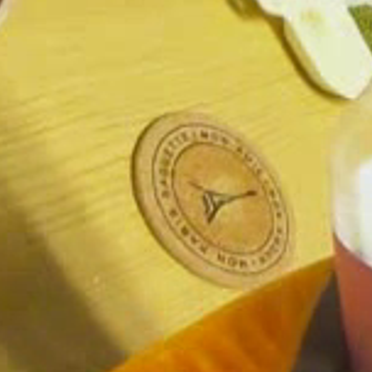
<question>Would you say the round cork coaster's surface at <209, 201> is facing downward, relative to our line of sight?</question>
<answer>No.</answer>
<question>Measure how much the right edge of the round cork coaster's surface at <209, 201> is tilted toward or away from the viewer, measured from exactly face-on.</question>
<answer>Away from the viewer by 34 deg.</answer>
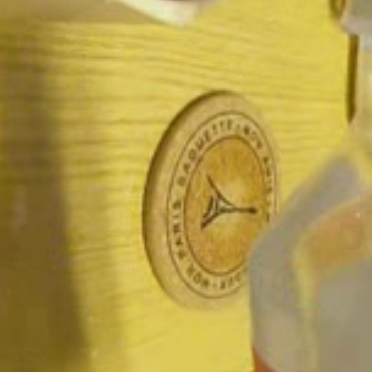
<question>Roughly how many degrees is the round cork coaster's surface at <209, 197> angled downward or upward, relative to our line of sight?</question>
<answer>Downward by 4 deg.</answer>
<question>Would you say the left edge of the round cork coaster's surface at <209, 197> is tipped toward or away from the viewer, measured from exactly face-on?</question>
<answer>Toward the viewer.</answer>
